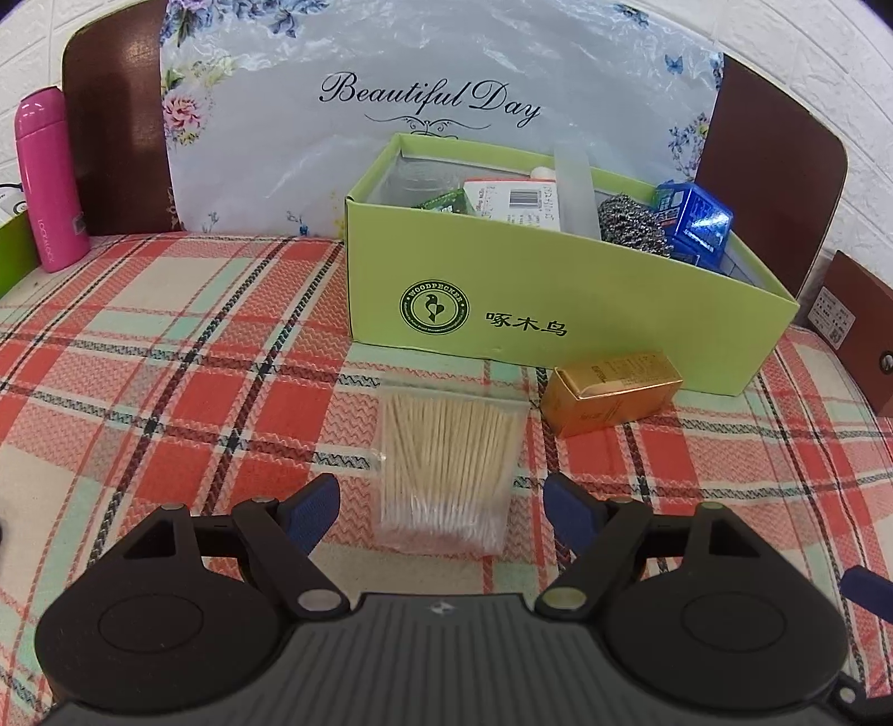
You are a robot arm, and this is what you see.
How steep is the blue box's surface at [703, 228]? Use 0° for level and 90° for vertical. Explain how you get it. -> Normal (right, down, forward): x=0.06, y=0.33, z=-0.94
Up: x=0.13, y=-0.73, z=-0.67
Result: 67 degrees.
